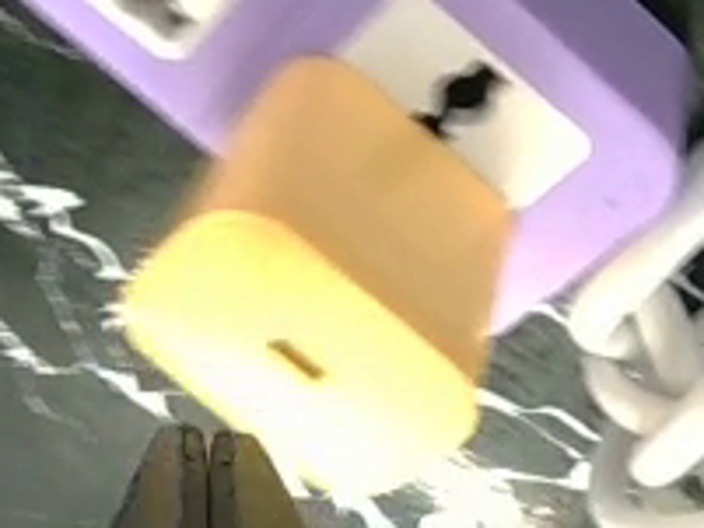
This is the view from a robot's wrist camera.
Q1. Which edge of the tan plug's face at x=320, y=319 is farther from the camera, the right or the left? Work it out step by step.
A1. Normal (right, down, forward): x=-0.17, y=0.51, z=-0.85
Result: the left edge

